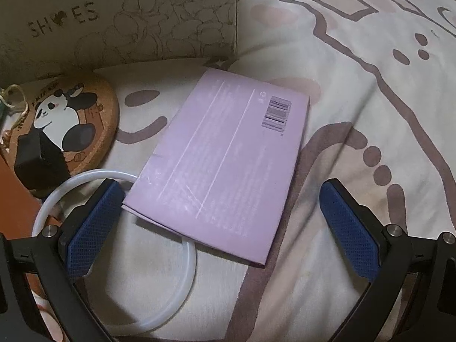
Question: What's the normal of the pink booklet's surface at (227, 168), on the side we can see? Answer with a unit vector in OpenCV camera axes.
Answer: [0.03, -0.42, -0.91]

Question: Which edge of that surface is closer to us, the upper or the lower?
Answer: The lower edge

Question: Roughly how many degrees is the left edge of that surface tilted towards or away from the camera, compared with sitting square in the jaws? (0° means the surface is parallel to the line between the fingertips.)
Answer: 1° towards the camera

